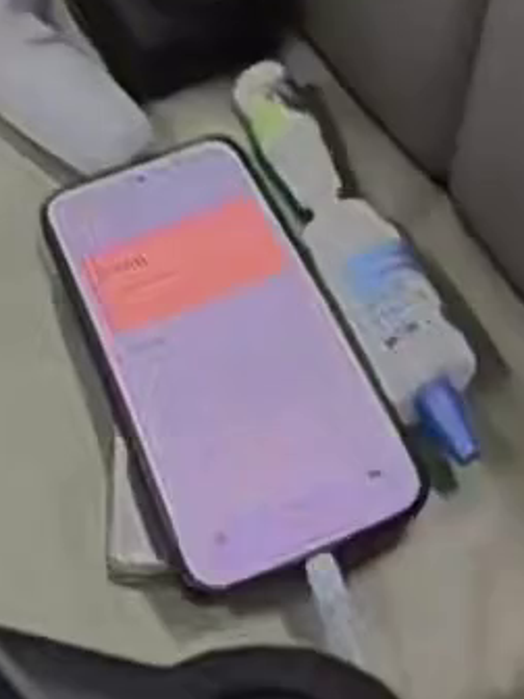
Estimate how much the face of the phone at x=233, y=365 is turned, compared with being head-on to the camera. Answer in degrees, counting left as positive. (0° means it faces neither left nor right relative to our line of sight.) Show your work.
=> Normal (right, down, forward): (0.08, -0.54, -0.84)
Result: -5
